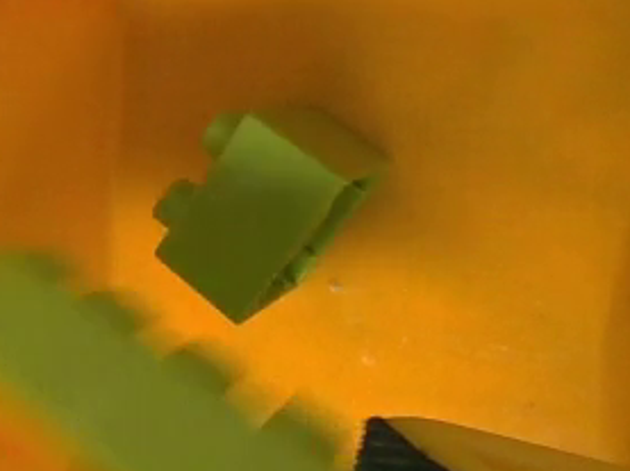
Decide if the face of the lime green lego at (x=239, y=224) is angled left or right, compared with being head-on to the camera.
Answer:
Left
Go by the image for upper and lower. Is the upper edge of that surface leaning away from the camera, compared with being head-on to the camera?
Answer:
No
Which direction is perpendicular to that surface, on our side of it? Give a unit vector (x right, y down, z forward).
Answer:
[-0.28, 0.18, -0.94]
